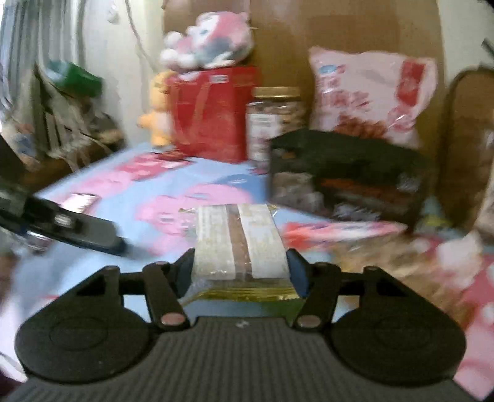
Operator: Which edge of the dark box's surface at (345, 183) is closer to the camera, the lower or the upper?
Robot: Upper.
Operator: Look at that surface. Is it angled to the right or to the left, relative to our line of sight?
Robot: Left.
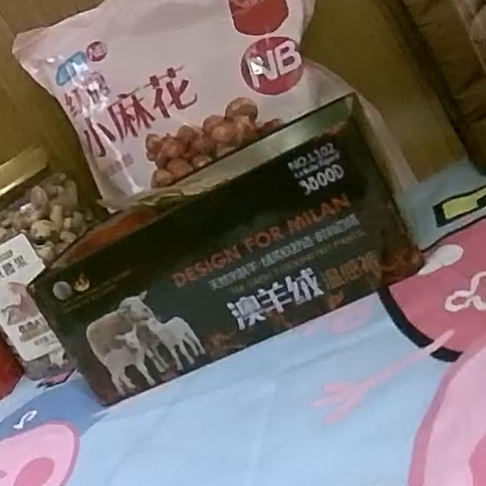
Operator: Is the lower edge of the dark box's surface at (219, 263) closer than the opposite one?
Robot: No.
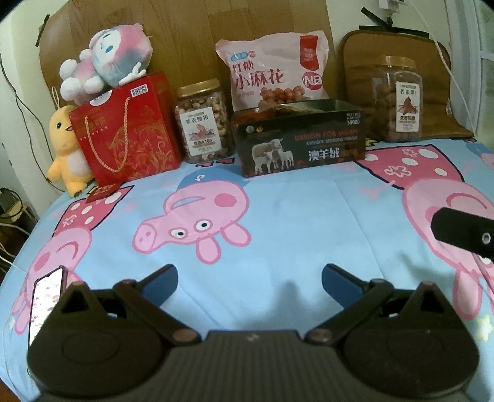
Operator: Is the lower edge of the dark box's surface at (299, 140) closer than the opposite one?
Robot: No.
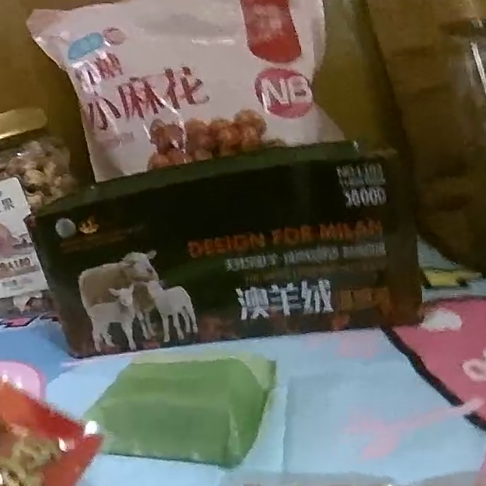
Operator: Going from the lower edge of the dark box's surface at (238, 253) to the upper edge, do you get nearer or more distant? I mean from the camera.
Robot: Nearer.
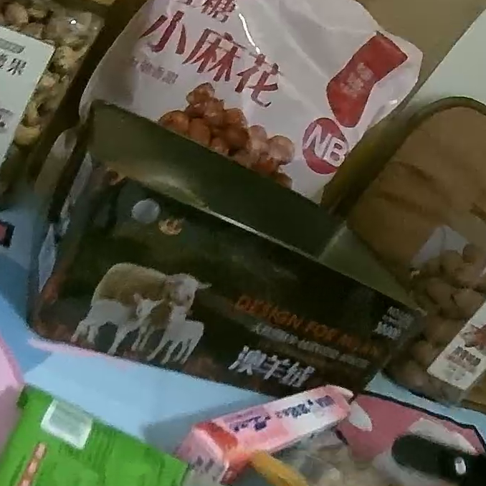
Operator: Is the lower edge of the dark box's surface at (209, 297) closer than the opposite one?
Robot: No.
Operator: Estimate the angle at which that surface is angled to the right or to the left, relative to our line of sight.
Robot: Right by 16°.
